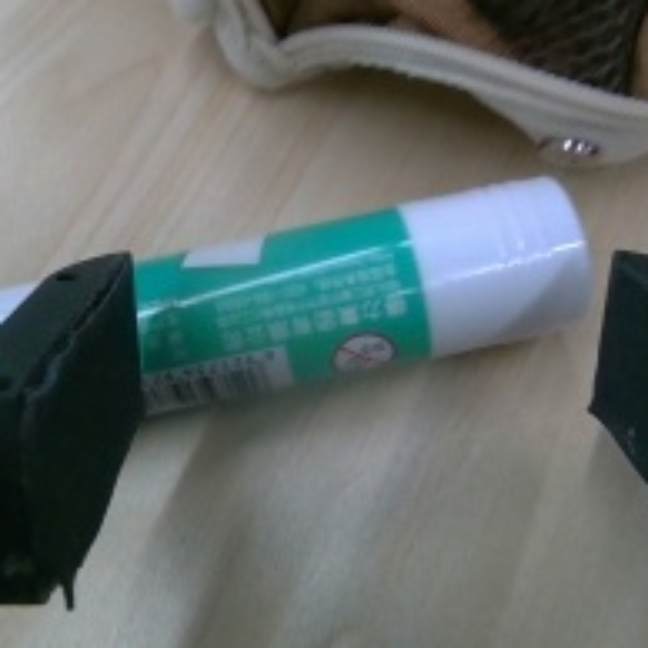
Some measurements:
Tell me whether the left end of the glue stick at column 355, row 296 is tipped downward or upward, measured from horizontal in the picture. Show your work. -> Ends: left column 134, row 347; right column 585, row 242
Result: Down.
